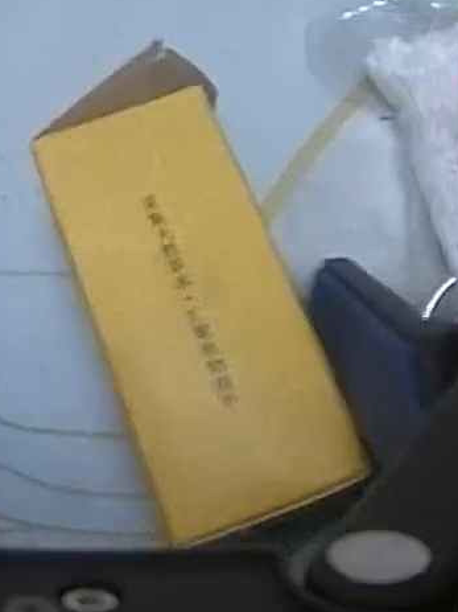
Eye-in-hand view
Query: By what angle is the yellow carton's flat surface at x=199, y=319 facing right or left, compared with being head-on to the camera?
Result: 1° right
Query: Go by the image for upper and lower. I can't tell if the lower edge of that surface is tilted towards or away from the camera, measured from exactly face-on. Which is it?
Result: towards
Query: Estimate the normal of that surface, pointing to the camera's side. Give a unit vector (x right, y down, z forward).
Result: (0.04, -0.29, -0.96)
